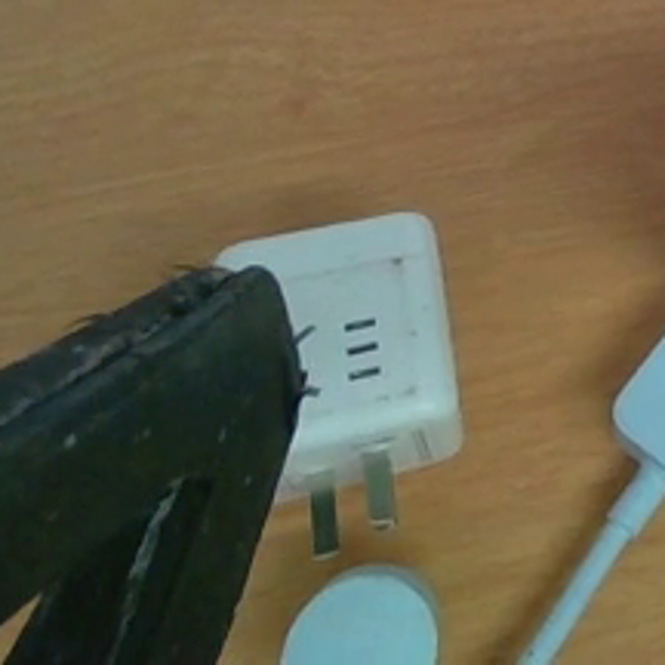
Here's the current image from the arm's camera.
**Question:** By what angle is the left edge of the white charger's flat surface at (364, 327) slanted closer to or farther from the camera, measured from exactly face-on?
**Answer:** farther by 6 deg

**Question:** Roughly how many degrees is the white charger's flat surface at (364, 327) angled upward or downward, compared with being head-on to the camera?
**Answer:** up by 17 deg

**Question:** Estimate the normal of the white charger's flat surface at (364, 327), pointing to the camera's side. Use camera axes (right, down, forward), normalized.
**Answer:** x=-0.11, y=-0.29, z=-0.95

